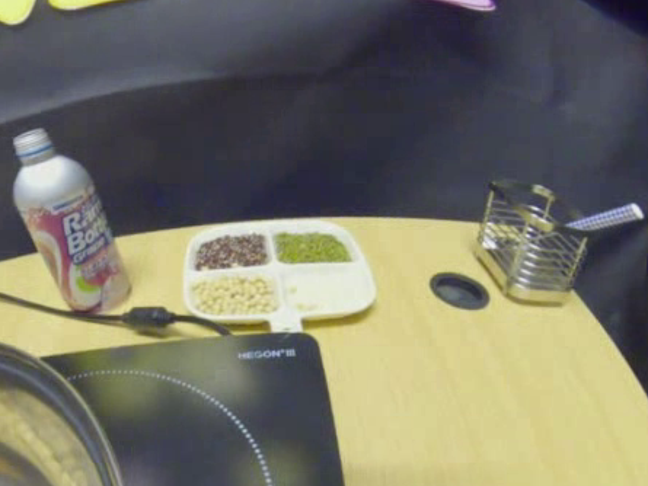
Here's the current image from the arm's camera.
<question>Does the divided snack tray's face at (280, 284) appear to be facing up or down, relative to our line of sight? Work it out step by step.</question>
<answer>Normal (right, down, forward): (-0.02, -0.86, -0.52)
Result: up</answer>
